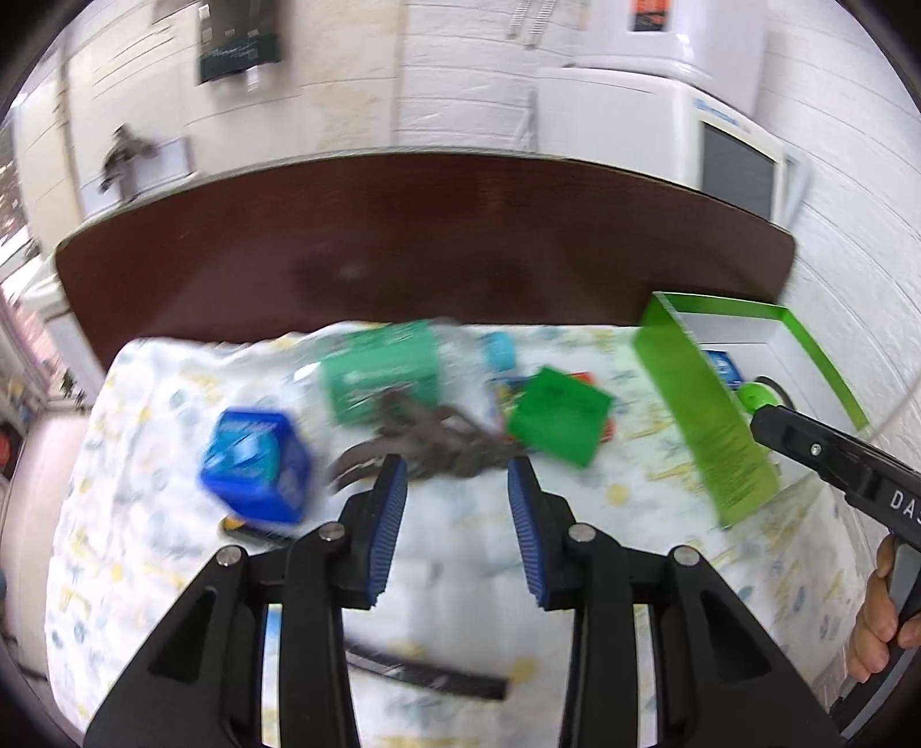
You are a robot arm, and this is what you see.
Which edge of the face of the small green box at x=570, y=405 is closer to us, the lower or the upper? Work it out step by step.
Normal (right, down, forward): x=0.10, y=-0.72, z=-0.69
Result: lower
